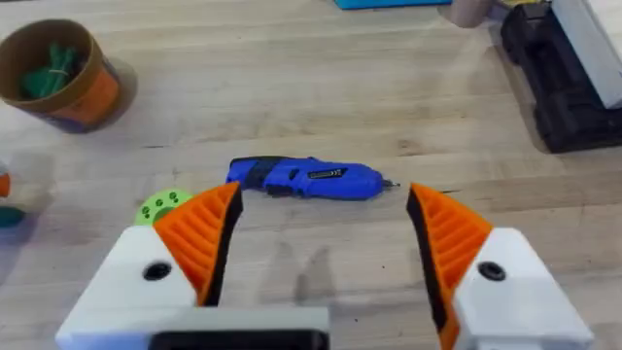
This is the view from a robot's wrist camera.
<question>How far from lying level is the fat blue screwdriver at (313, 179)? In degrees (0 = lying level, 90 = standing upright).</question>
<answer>2°</answer>
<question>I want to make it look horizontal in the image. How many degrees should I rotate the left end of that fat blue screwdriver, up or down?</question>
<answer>Turn it down by 6°</answer>
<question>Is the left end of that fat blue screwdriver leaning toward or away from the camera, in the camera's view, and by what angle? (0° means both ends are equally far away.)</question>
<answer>Away by 6°</answer>
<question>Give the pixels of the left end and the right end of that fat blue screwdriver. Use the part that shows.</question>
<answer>(227, 170) and (398, 187)</answer>
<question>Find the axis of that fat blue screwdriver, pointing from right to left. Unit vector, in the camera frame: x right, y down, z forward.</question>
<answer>x=-0.99, y=-0.10, z=0.11</answer>
